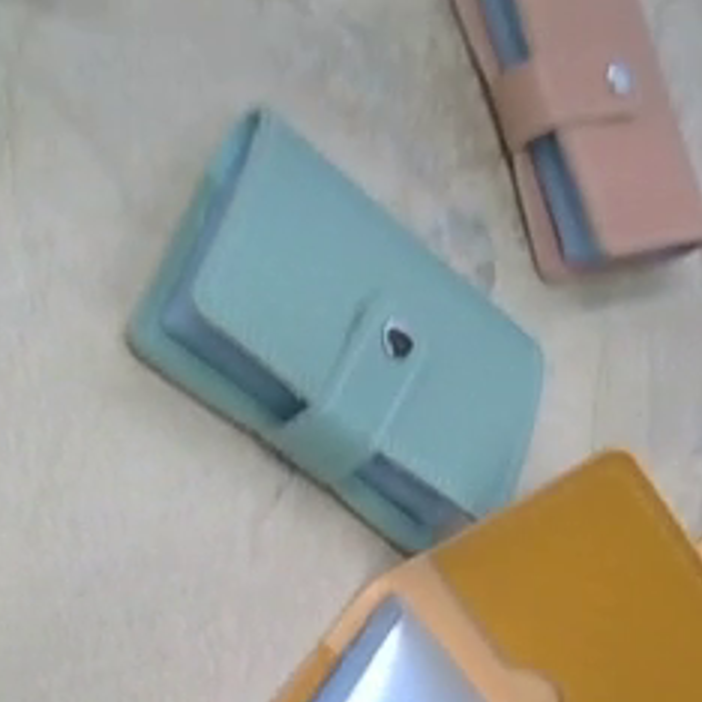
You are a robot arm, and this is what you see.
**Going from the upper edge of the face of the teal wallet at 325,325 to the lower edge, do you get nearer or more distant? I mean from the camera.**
Nearer

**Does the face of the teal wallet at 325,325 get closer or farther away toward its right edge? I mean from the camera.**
Farther away

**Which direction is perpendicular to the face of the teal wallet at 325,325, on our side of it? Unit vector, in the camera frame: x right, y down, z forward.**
x=0.64, y=-0.37, z=-0.67

